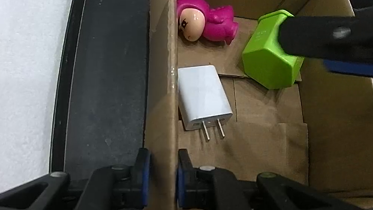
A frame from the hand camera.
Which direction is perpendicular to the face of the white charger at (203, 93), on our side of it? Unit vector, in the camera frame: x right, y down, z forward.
(0.24, -0.42, -0.88)
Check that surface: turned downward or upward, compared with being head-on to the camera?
Upward.
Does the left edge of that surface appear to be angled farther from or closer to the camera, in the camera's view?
Closer to the camera.
